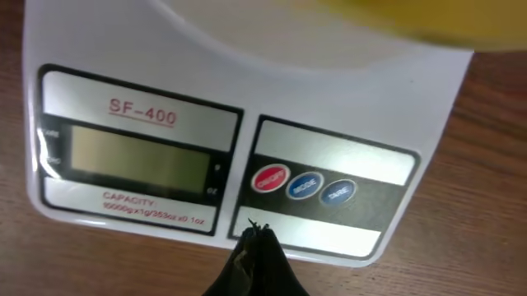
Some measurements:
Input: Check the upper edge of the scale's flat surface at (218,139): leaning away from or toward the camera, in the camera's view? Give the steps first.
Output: Normal (right, down, forward): [0.07, 0.33, -0.94]
Result: Toward
